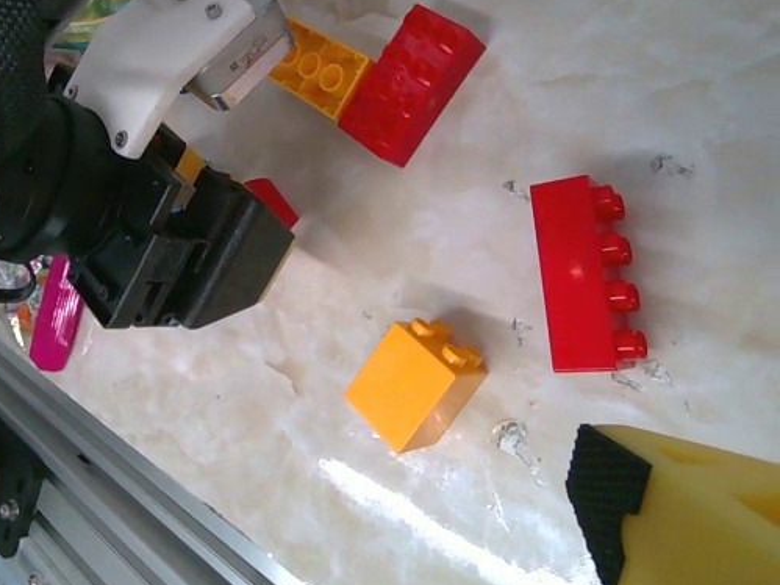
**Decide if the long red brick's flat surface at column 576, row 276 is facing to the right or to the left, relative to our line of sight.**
Left.

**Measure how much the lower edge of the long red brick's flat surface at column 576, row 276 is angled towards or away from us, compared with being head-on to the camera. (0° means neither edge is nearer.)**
5° towards.

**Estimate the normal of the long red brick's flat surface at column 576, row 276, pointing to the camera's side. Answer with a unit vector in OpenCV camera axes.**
[-0.48, -0.06, -0.87]

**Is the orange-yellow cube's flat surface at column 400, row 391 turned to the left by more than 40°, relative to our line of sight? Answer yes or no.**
No.

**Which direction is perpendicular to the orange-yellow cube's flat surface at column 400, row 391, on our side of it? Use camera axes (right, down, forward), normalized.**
[-0.48, -0.06, -0.88]

